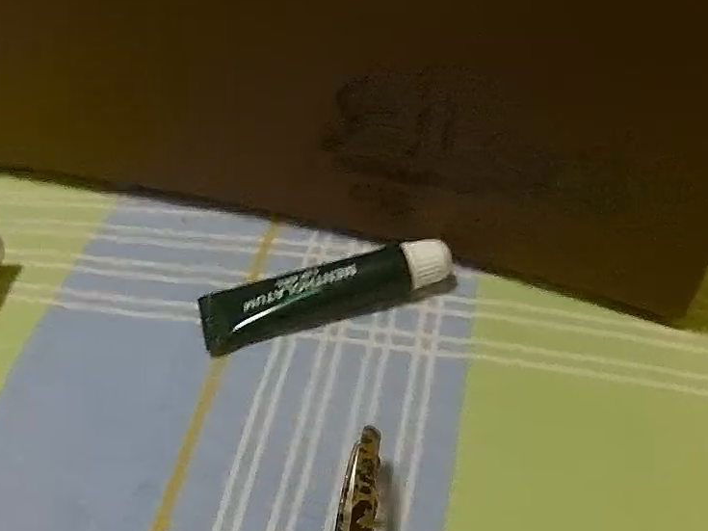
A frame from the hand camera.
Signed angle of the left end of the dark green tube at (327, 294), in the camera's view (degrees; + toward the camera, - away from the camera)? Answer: 5
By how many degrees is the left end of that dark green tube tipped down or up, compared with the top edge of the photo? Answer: down by 16 deg
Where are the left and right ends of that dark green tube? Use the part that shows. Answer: (201, 333) and (453, 259)
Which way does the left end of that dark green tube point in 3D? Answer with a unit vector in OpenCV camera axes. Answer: (-0.95, 0.28, -0.13)
